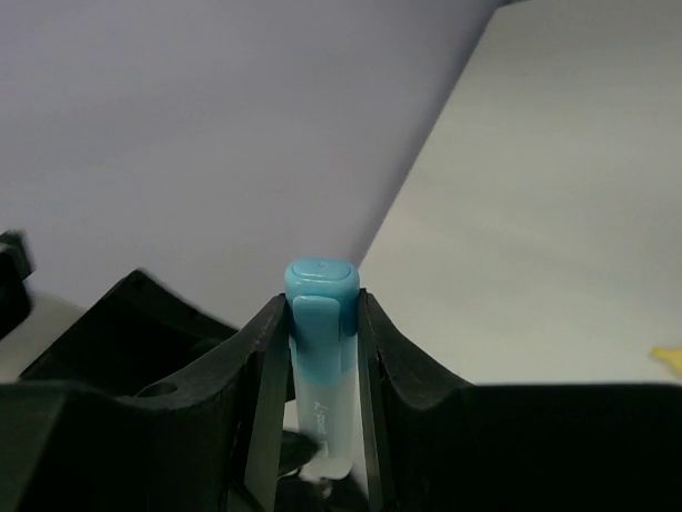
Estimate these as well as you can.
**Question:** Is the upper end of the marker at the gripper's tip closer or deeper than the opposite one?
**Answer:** Closer

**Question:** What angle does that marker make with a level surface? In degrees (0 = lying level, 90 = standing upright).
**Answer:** 41°

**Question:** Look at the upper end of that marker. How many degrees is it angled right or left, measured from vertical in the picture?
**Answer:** Left by 4°

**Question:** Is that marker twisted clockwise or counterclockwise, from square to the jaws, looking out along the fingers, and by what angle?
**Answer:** 0°

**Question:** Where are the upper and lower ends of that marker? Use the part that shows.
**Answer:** (318,257) and (332,479)

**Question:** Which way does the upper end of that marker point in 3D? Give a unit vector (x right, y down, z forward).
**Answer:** (-0.02, -0.80, -0.60)

